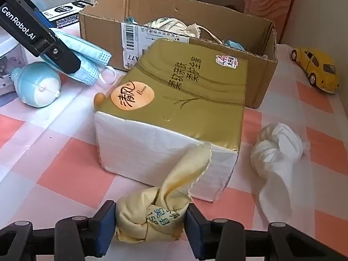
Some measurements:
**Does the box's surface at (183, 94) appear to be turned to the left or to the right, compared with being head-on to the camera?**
Right

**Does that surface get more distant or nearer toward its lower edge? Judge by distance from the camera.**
Nearer

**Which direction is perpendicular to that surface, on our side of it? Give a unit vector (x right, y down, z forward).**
(0.12, -0.71, -0.70)

